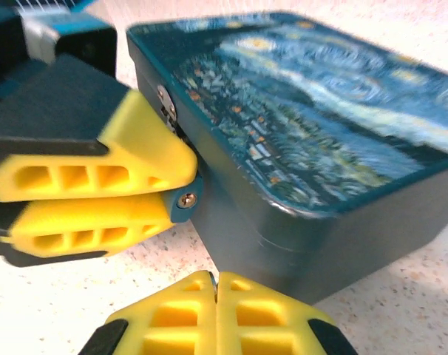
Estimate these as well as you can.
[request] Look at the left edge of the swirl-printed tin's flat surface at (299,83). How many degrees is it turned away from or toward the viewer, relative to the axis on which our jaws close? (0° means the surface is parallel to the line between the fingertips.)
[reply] Toward the viewer by 5°.
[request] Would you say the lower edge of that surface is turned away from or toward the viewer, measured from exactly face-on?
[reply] Toward the viewer.
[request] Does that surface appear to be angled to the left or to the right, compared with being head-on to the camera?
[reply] To the right.
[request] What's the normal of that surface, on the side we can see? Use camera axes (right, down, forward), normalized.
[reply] x=0.09, y=-0.67, z=-0.74
